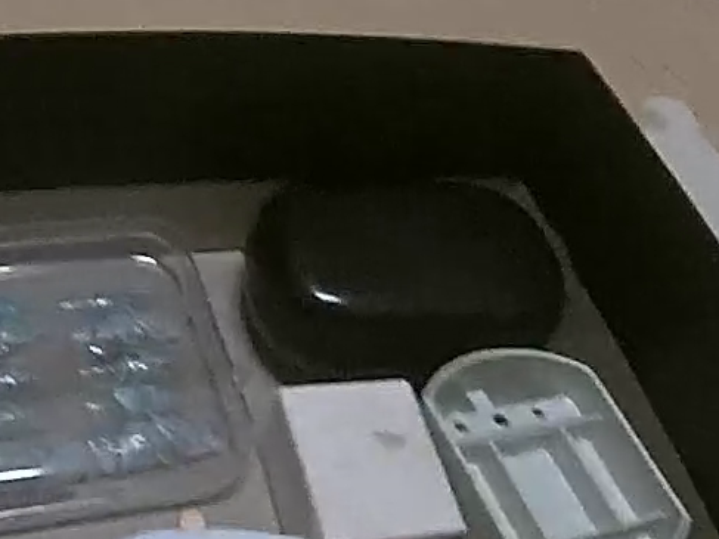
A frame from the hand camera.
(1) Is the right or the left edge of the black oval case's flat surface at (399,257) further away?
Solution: right
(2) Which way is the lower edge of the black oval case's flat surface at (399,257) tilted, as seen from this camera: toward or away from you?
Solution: toward
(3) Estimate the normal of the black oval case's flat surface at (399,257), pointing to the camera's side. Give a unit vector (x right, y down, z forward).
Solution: x=0.28, y=-0.63, z=-0.72
